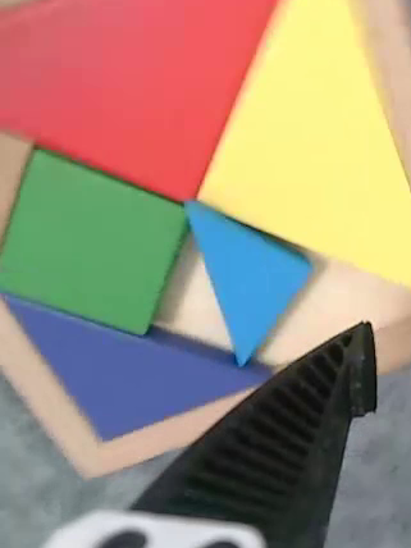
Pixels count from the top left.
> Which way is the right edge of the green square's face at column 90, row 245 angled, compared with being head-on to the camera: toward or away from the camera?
Toward the camera.
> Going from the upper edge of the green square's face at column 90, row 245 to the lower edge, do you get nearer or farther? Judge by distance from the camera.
Farther.
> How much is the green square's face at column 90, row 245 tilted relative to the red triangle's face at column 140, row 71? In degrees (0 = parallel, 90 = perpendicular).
1°.
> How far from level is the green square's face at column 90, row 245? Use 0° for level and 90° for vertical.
1°.
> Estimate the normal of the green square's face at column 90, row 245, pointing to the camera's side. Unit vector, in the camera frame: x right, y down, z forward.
(-0.12, 0.39, -0.91)
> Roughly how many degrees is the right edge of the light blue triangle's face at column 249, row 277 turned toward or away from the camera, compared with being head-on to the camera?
4° toward the camera.
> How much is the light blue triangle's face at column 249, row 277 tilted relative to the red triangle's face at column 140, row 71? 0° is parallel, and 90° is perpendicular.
0°.
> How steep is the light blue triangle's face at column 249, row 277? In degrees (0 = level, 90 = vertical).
1°.
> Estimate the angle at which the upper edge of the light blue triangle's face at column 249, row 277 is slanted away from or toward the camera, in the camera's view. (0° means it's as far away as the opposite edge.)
23° toward the camera.
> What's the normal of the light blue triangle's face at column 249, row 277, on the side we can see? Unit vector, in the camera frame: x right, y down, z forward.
(-0.13, 0.39, -0.91)
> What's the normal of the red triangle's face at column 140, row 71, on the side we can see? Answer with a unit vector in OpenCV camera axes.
(-0.13, 0.39, -0.91)
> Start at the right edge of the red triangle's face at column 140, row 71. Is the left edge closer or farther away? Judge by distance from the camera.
Farther away.
